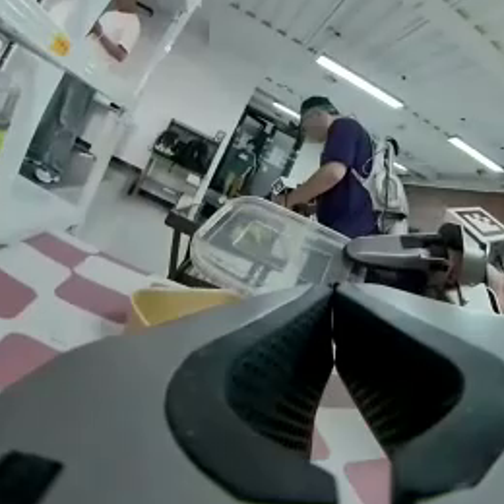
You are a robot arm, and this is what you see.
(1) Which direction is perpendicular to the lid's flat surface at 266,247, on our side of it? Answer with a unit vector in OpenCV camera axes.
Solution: x=0.12, y=-0.35, z=-0.93
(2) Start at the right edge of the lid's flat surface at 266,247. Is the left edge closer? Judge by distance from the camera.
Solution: Yep
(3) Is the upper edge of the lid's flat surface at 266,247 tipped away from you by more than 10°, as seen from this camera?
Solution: Yep
